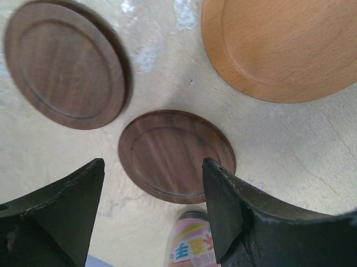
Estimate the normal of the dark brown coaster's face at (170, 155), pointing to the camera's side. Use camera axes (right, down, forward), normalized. x=-0.20, y=0.57, z=-0.80
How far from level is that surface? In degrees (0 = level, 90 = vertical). 1 degree
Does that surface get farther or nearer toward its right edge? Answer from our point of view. nearer
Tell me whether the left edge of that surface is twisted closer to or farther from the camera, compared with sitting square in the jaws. farther
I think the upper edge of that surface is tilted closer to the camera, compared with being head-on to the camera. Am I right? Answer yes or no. yes
